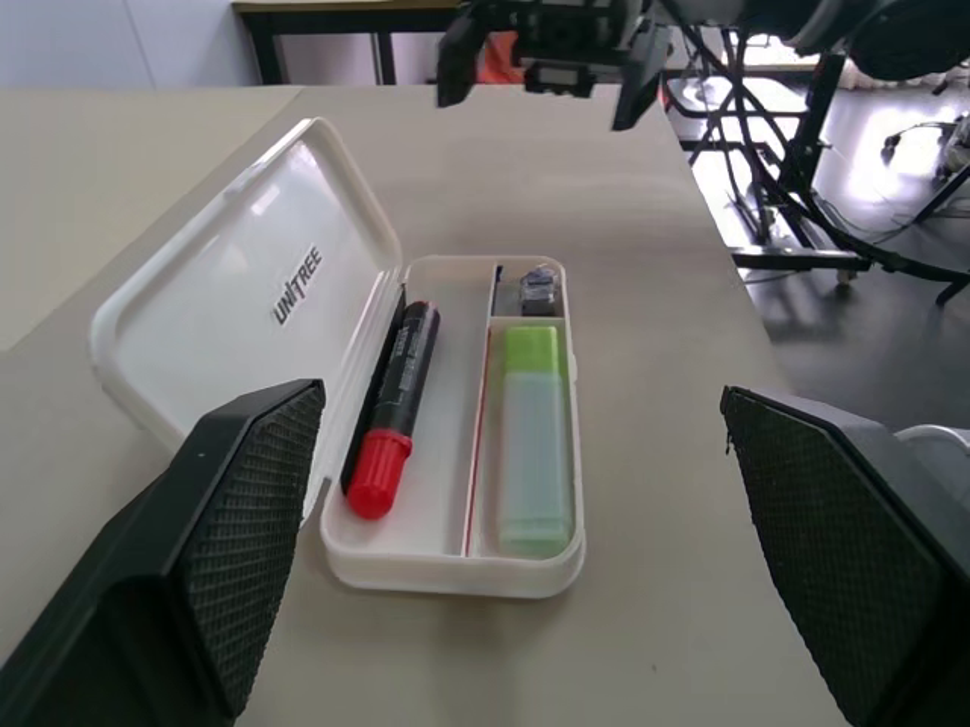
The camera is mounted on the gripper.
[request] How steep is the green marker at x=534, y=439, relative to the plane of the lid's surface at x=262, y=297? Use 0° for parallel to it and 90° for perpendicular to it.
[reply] 0 deg
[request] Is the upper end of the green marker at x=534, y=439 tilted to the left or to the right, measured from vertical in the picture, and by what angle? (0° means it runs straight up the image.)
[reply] 1 deg to the left
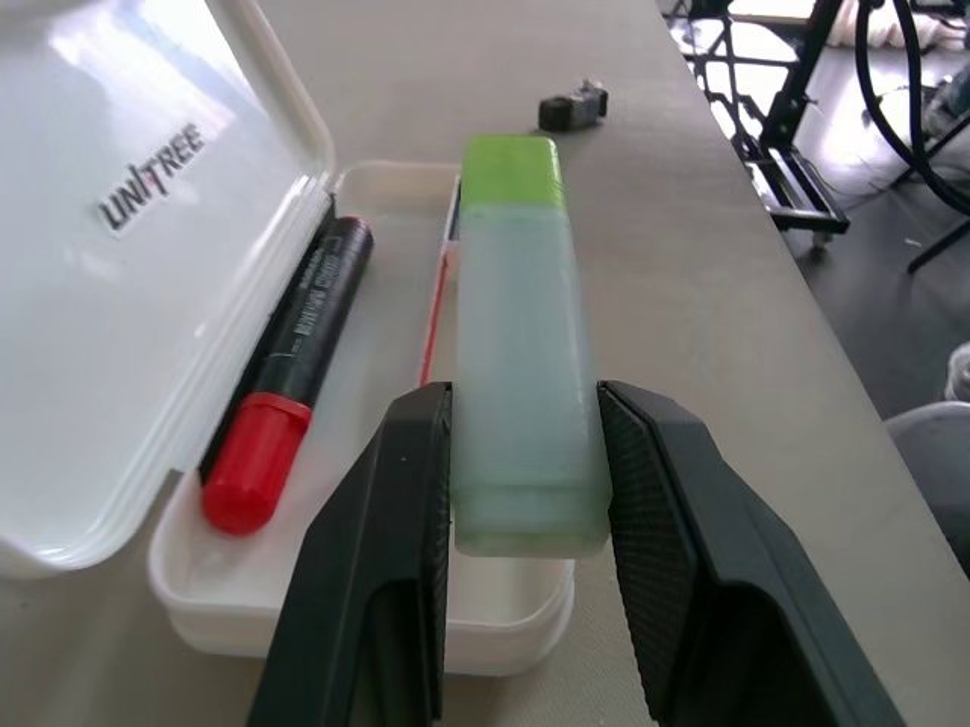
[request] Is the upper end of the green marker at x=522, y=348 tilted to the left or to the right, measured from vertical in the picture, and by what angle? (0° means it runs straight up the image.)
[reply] 3 deg to the left
